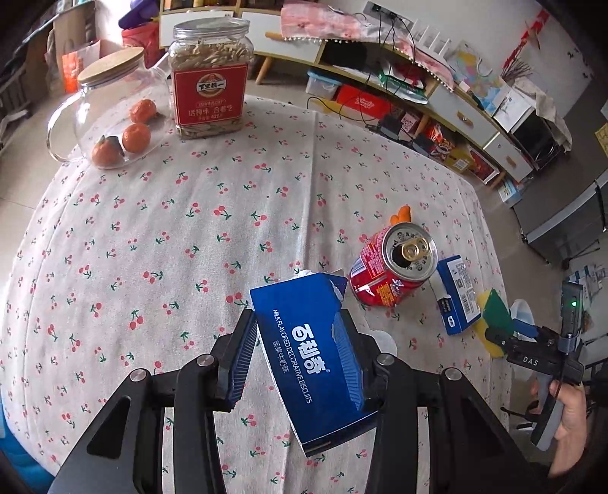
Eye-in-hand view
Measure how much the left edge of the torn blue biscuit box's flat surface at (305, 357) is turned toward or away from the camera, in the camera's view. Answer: Toward the camera by 5°
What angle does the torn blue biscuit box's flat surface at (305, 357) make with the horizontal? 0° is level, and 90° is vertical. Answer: 19°
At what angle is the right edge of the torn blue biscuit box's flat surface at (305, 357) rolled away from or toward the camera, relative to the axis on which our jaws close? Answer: Away from the camera by 2°
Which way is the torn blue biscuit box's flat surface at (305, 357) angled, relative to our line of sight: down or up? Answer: Up
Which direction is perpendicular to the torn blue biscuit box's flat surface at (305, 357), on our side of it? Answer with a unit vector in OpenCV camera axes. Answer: x=0.08, y=-0.66, z=-0.75
